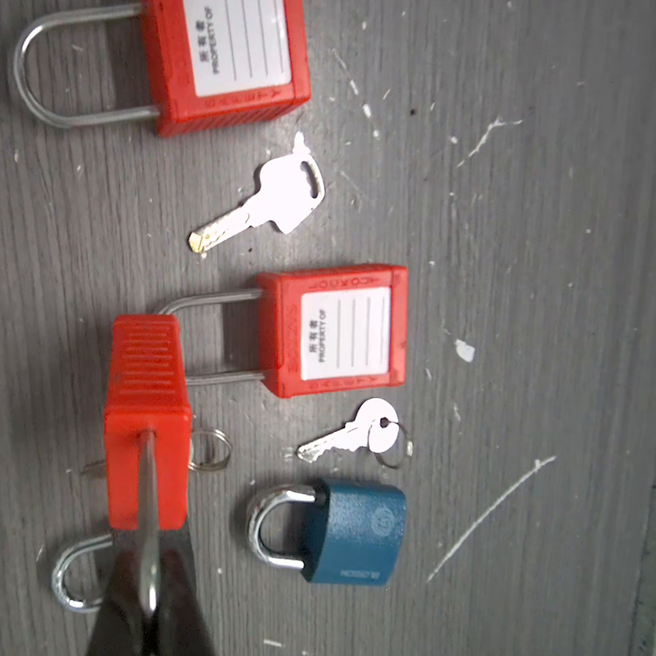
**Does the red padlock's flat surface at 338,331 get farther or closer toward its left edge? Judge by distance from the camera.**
Closer.

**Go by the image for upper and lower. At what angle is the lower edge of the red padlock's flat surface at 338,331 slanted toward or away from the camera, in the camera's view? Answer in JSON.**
{"direction": "away", "degrees": 12}

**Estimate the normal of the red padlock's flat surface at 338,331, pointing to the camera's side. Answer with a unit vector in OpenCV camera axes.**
[0.53, 0.16, -0.83]

